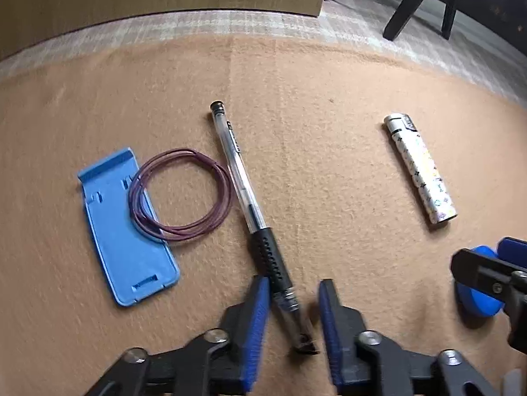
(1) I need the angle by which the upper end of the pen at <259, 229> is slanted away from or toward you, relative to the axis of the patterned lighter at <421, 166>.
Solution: 0 deg
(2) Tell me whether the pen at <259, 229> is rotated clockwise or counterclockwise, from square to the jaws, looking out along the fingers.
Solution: Counterclockwise
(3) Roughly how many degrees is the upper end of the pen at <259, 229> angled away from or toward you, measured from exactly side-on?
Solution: Away from me by 18 deg
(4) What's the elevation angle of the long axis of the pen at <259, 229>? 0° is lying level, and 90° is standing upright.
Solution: 1 deg
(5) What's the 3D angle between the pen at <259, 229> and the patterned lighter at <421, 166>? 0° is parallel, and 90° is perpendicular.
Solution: 4 deg
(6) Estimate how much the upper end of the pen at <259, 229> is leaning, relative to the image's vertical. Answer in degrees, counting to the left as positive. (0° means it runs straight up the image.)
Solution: 20
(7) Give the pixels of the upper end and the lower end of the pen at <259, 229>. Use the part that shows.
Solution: <214, 101> and <309, 355>
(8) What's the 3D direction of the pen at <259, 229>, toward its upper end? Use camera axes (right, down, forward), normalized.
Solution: (-0.34, -0.88, 0.34)
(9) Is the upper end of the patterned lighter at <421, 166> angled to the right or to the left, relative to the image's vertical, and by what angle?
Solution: To the left by 26 deg
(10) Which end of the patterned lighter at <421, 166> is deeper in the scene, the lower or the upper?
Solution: The upper end
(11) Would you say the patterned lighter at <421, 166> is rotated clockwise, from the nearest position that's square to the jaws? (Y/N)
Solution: N
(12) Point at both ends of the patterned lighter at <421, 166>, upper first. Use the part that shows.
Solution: <393, 112> and <445, 221>
